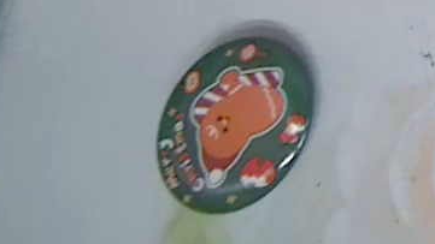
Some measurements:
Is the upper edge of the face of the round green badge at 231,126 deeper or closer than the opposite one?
Closer.
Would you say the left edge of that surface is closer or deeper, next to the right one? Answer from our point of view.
Deeper.
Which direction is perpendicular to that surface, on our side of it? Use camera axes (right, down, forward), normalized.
x=-0.59, y=0.20, z=-0.78
